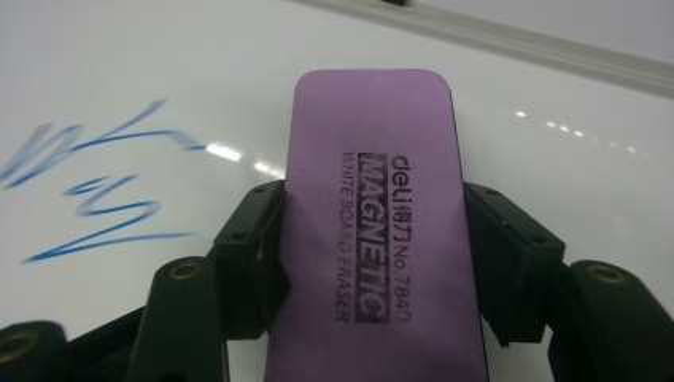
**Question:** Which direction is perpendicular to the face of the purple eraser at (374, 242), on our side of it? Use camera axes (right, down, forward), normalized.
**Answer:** [-0.05, -0.35, -0.94]

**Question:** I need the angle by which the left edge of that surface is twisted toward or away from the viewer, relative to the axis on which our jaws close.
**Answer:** 3 degrees away

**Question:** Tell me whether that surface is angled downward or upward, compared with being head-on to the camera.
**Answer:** Up

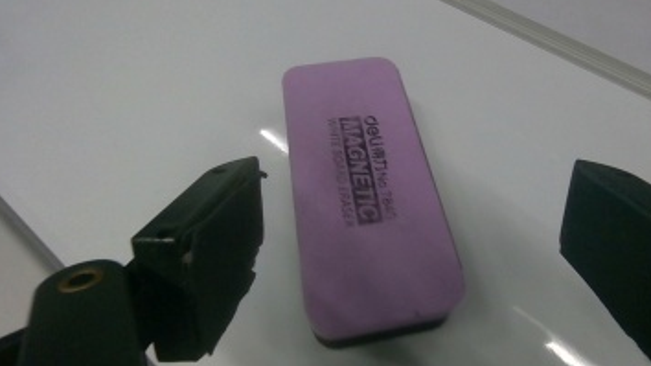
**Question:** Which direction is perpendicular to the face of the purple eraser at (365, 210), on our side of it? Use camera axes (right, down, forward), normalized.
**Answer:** [-0.08, -0.48, -0.87]

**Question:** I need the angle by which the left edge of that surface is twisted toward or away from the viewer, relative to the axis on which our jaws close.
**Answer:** 1 degree toward

